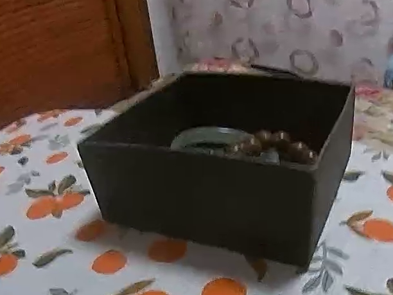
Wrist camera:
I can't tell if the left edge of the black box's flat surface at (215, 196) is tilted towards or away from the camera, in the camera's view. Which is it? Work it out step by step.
Normal (right, down, forward): (-0.44, 0.47, -0.76)
Result: Away
